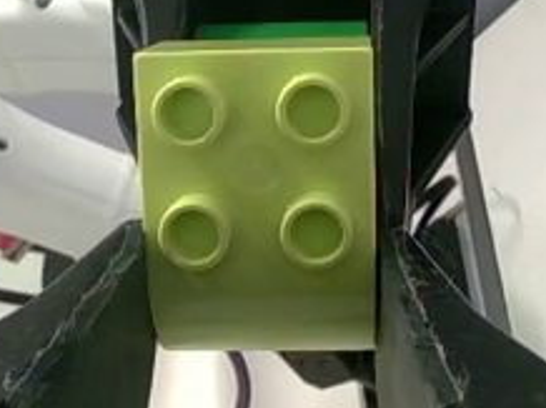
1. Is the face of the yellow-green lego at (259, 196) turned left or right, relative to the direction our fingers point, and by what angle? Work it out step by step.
Normal (right, down, forward): (-0.03, 0.33, -0.94)
Fingers: (0.03, -0.82, 0.57)
Result: 1° right.
